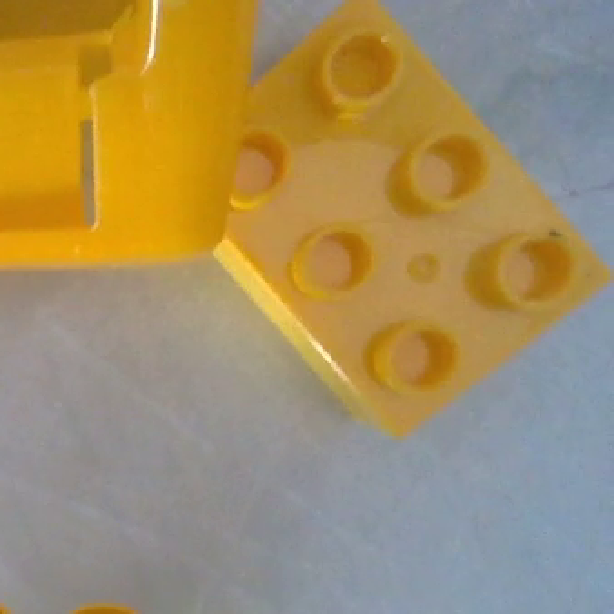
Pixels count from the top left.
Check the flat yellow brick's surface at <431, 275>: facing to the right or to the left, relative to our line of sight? Right
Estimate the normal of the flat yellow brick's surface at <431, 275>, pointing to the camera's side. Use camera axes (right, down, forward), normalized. x=0.21, y=-0.03, z=-0.98
